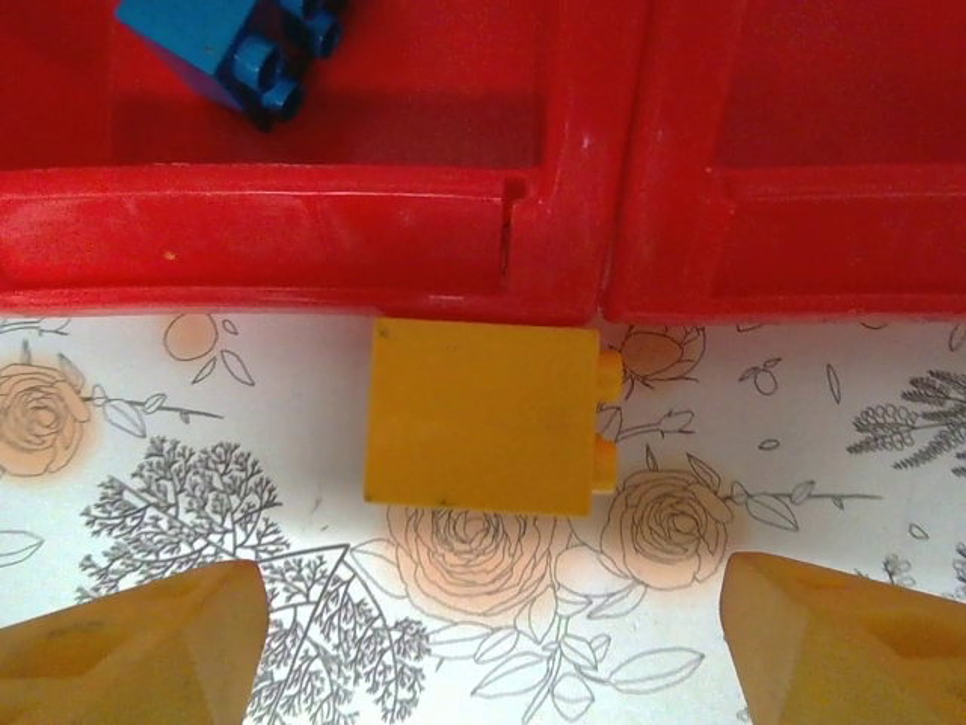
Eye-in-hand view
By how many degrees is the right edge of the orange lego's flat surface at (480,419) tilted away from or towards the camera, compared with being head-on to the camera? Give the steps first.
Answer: Normal (right, down, forward): x=-0.06, y=-0.04, z=-1.00
Result: towards by 4 deg
